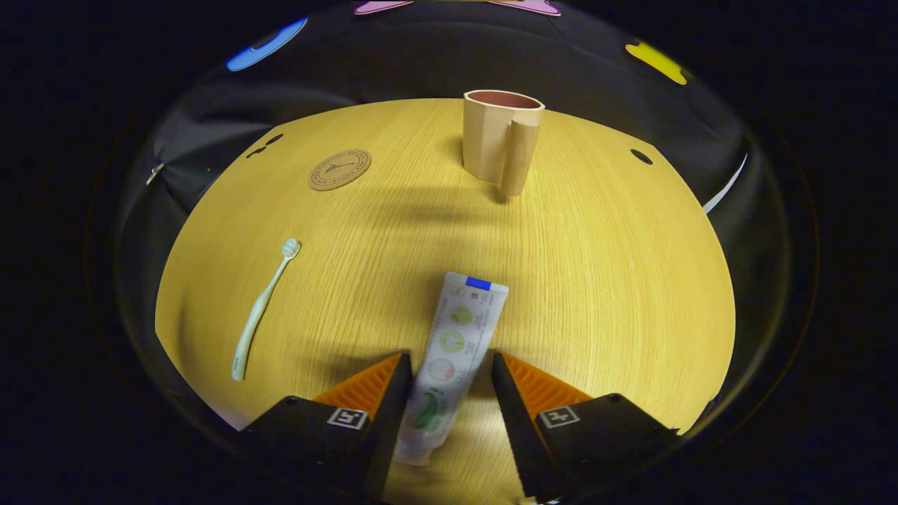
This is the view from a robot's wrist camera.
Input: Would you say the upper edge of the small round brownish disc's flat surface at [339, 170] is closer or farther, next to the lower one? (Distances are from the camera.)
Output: Farther.
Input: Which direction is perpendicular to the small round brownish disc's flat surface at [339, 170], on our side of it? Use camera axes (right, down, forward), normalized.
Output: [-0.01, -0.49, -0.87]
